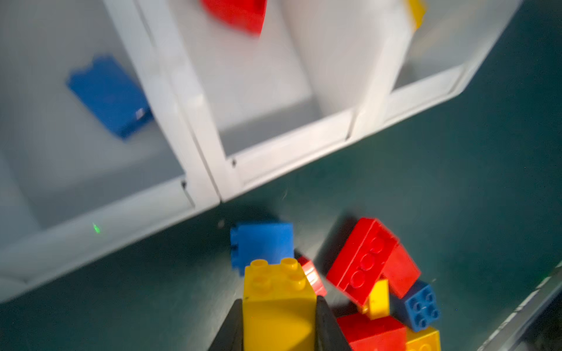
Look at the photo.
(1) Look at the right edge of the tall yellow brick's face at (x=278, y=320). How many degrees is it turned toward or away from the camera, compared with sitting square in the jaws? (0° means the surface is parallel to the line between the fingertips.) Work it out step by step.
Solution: Normal (right, down, forward): x=0.09, y=0.02, z=-1.00
Line between the fingertips: x=1.00, y=0.00, z=0.03
Result: away from the camera by 4 deg
